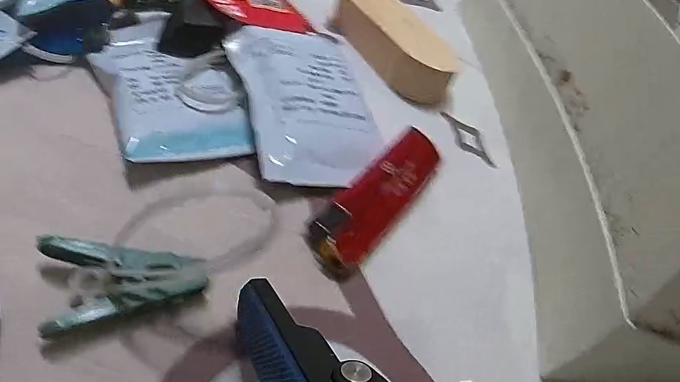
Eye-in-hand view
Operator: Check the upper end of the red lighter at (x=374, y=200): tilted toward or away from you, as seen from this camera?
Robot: away from me
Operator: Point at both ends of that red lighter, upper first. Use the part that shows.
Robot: (x=427, y=138) and (x=316, y=259)
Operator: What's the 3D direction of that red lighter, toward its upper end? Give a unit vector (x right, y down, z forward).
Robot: [0.56, -0.50, 0.67]
